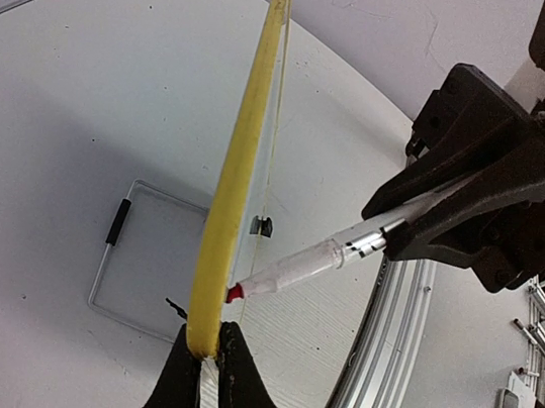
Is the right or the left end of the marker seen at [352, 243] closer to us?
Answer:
left
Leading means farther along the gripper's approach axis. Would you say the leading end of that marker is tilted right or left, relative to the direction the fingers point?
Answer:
right
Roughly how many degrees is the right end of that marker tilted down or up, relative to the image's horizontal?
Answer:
up by 27 degrees
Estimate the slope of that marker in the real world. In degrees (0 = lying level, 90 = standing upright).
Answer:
17 degrees
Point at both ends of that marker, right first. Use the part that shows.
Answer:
[472, 174] and [225, 299]
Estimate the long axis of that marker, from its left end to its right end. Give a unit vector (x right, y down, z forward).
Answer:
(0.88, -0.32, 0.36)
